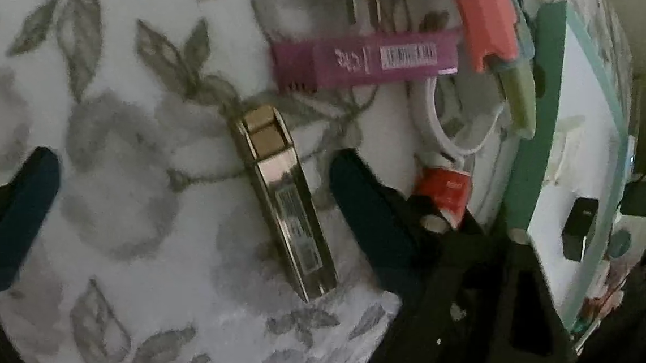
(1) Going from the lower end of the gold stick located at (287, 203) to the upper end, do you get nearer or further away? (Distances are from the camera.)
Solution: nearer
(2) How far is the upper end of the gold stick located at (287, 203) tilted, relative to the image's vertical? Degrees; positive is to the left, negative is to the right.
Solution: 19
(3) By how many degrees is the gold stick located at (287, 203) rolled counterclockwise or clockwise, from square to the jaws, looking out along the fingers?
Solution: 23° CCW
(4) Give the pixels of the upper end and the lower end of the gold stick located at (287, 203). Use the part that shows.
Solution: (252, 108) and (319, 298)
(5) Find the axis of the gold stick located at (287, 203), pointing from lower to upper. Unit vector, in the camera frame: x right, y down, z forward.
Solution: x=-0.32, y=-0.90, z=-0.31
